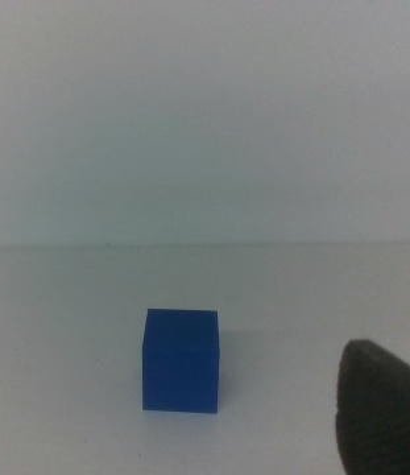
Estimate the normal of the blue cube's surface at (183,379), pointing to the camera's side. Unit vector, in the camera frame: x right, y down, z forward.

(0.02, 0.46, -0.89)

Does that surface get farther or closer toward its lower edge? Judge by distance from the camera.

Farther

